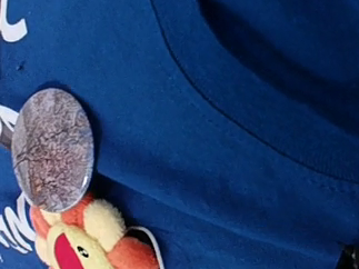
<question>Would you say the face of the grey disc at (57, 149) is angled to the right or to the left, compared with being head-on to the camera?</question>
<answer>To the left.</answer>
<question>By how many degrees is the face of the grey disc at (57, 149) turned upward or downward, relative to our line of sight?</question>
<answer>6 degrees downward.</answer>
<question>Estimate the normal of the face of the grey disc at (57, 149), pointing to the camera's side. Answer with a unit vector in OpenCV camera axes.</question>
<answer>x=-0.41, y=0.06, z=-0.91</answer>
